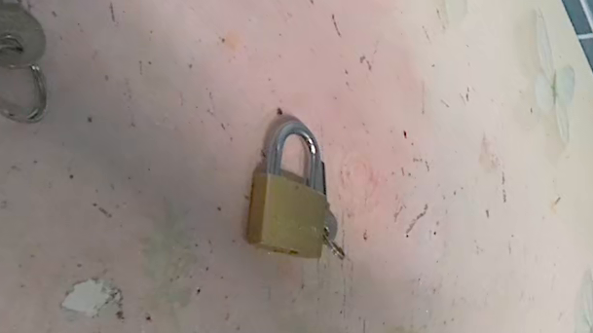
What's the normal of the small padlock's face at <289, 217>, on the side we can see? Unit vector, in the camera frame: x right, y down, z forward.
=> x=0.72, y=-0.05, z=-0.69
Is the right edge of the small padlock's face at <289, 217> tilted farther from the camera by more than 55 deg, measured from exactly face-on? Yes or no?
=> no
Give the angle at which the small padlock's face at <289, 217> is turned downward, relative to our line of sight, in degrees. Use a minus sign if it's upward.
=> -1
